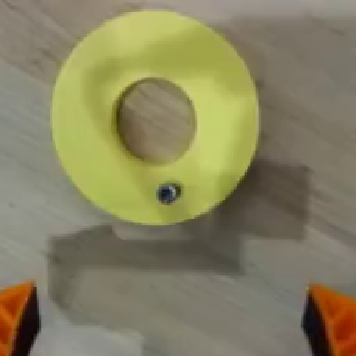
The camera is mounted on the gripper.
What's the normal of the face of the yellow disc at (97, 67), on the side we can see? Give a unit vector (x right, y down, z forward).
x=-0.07, y=0.15, z=-0.99
